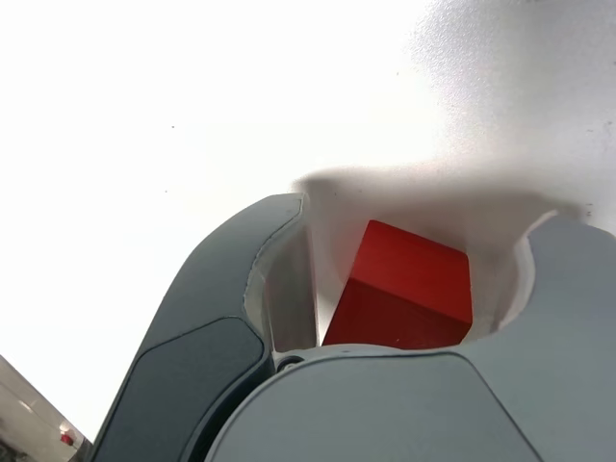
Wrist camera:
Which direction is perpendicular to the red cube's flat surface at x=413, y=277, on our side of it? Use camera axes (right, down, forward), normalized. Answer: (0.22, -0.77, -0.60)
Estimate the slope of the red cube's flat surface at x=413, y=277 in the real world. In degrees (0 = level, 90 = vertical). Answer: 89 degrees
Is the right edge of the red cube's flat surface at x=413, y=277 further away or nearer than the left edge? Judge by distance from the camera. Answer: Further away
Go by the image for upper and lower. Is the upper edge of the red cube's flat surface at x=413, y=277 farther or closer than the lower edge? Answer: Farther
